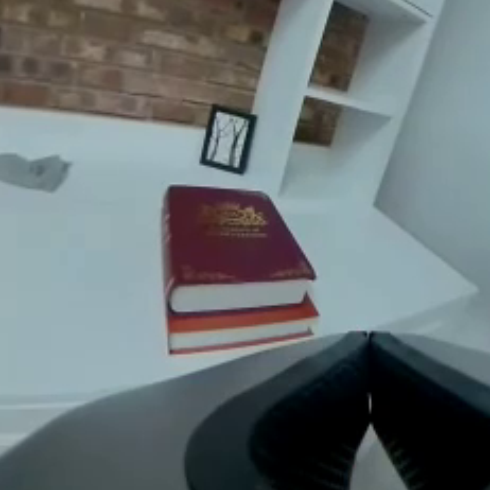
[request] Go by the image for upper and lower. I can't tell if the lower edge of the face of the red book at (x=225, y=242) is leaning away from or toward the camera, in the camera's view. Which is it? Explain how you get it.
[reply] Normal (right, down, forward): [0.14, -0.82, -0.56]
Result: Toward.
